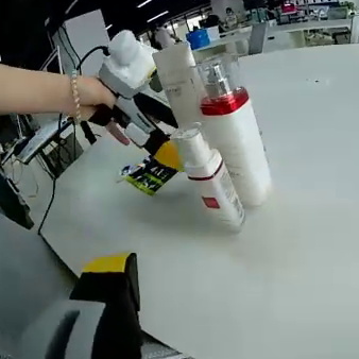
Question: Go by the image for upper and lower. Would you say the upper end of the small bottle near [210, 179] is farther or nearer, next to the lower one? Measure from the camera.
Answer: nearer

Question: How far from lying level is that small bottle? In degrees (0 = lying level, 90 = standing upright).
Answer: 85 degrees

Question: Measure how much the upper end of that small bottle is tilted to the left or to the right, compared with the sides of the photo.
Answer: 28 degrees left

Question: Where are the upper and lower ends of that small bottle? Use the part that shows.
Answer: [184, 126] and [239, 230]

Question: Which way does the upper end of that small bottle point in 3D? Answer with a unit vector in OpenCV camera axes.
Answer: (-0.46, -0.76, -0.45)

